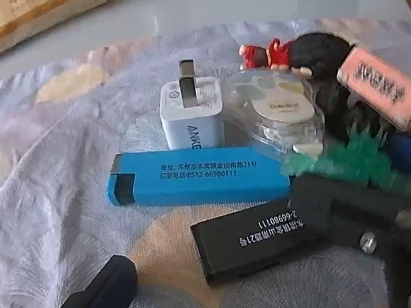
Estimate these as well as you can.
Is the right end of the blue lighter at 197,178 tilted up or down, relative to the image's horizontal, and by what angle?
Up by 2 deg
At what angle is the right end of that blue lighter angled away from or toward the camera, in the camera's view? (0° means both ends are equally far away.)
Toward by 7 deg
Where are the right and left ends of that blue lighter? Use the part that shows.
289,175 and 106,180
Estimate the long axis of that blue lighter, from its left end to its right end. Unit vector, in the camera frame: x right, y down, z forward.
x=1.00, y=-0.03, z=-0.09
